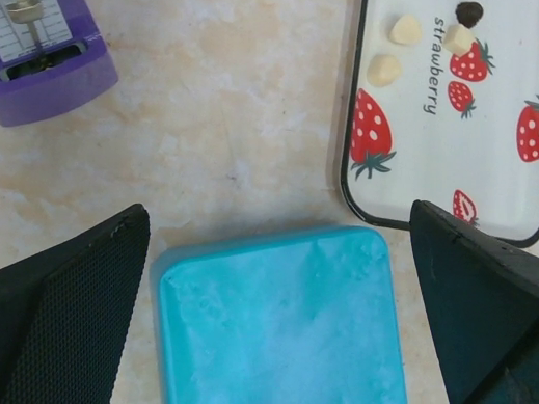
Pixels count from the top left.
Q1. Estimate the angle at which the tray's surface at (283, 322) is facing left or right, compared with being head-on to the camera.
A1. Right by 22 degrees

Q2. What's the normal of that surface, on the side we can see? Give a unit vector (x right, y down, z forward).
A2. (0.33, 0.01, -0.94)

